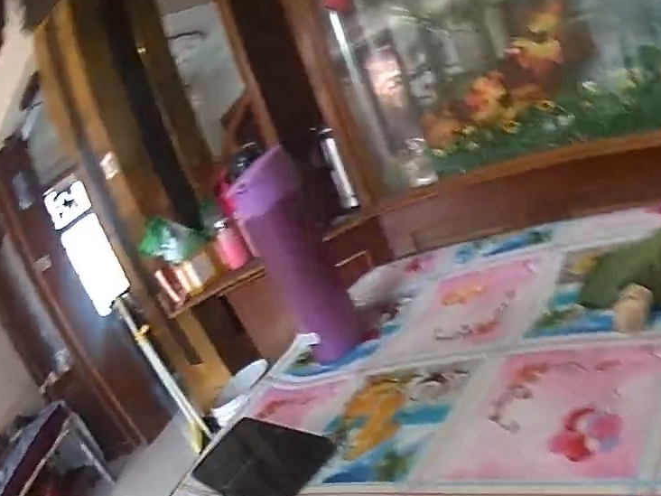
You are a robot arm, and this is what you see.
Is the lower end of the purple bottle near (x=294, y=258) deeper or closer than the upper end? deeper
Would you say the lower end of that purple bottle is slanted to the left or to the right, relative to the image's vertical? right
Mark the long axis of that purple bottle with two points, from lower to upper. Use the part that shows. (x=346, y=353) and (x=248, y=162)
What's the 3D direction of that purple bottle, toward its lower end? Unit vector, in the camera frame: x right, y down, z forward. x=0.47, y=0.87, z=0.16
